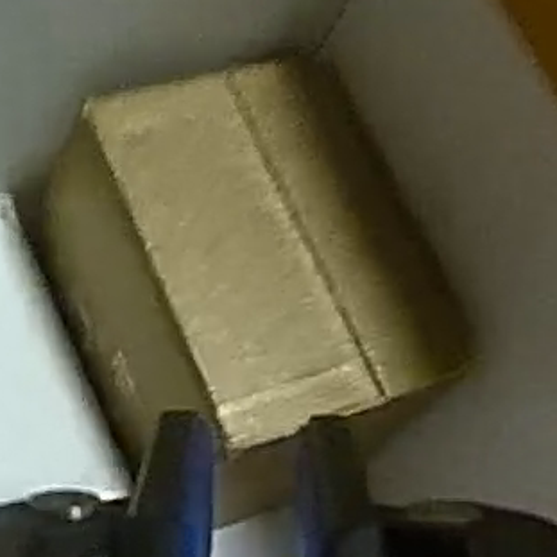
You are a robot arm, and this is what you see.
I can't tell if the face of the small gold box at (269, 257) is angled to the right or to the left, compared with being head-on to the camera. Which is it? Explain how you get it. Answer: Normal (right, down, forward): (0.31, -0.40, -0.86)
Result: right
